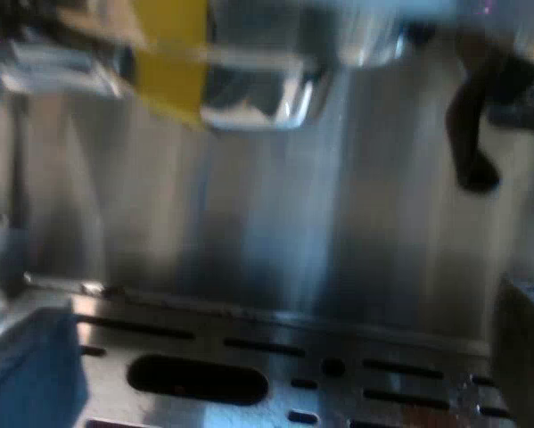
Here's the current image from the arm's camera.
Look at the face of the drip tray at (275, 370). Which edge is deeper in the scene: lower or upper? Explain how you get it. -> Normal (right, down, forward): (0.13, -0.83, -0.54)
Result: upper
